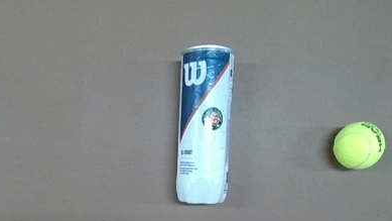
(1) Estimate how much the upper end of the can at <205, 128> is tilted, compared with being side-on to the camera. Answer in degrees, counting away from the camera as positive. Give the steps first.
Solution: Ends: upper <209, 45>; lower <202, 203>
Axis, lower to upper (right, down, forward): [0.03, -0.99, 0.14]
Result: 6
